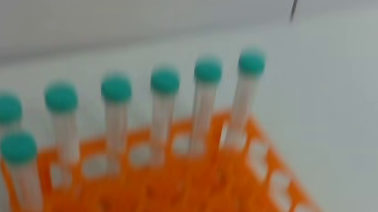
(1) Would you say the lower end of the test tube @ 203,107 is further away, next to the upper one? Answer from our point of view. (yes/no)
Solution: Yes.
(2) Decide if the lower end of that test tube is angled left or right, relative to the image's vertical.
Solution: Left.
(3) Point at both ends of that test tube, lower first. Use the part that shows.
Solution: 195,155 and 210,58
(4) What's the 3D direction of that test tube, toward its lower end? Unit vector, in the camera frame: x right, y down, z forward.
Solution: (-0.10, 0.74, 0.67)
